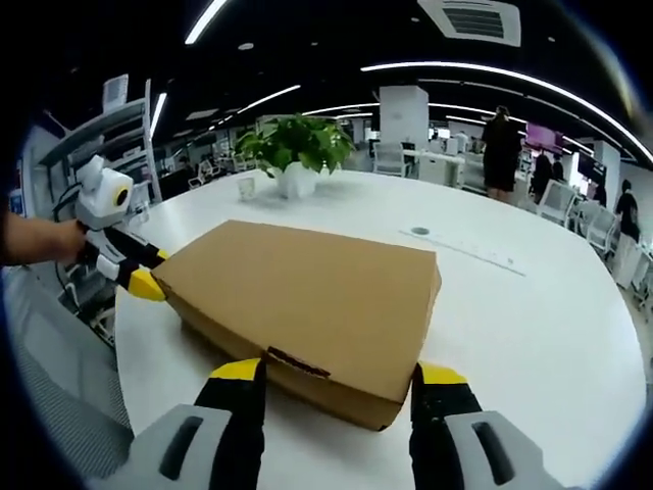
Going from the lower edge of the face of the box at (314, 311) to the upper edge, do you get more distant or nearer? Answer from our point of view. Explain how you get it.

Normal (right, down, forward): [-0.10, -0.86, -0.50]
Result: More distant

